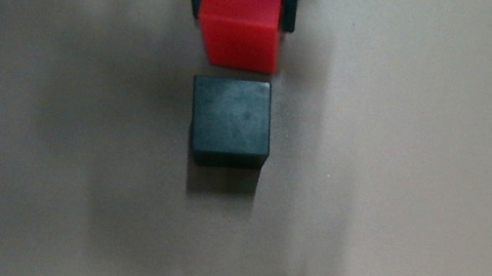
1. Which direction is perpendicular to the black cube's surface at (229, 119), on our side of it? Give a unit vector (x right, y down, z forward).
(0.05, -0.22, -0.97)
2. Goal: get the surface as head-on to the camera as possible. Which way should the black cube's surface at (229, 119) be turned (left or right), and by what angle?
Turn it left by 1°.
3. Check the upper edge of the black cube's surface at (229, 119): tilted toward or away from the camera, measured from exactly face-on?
Away.
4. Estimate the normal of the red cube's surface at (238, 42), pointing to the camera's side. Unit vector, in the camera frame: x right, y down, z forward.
(-0.08, 0.94, -0.32)
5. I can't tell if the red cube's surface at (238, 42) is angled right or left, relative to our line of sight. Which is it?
Left.
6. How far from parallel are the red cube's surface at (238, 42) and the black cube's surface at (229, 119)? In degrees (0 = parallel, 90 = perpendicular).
84°.
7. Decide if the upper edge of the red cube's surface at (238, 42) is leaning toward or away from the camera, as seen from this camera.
Toward.
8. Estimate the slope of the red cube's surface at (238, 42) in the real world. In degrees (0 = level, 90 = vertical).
86°.
